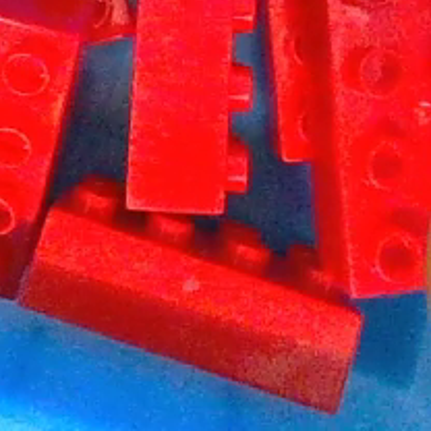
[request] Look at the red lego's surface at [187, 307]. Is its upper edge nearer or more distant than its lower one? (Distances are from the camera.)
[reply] nearer
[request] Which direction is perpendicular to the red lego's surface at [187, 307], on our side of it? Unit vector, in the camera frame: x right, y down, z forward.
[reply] [0.07, 0.21, -0.98]
